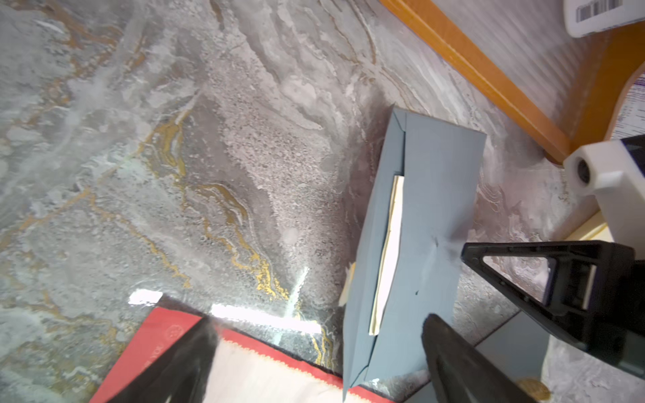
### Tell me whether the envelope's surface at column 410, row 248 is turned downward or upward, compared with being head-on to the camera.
Down.

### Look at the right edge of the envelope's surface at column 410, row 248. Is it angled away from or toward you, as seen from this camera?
Away.

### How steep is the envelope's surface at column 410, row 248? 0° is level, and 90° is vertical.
1 degree.

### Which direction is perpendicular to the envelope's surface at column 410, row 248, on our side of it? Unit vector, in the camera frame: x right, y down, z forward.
[0.36, 0.16, -0.92]

